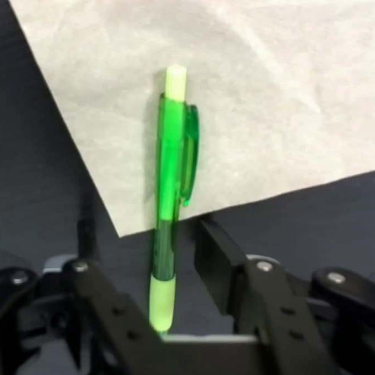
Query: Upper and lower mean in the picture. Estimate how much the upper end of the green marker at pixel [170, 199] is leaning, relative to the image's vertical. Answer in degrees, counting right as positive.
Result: 6
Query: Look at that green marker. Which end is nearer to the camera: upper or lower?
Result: Upper
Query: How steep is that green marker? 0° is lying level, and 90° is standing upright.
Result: 1°
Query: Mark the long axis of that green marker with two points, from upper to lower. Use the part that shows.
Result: [184, 65] and [156, 331]
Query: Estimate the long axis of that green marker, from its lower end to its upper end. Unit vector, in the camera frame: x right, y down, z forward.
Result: (0.10, -0.86, -0.50)
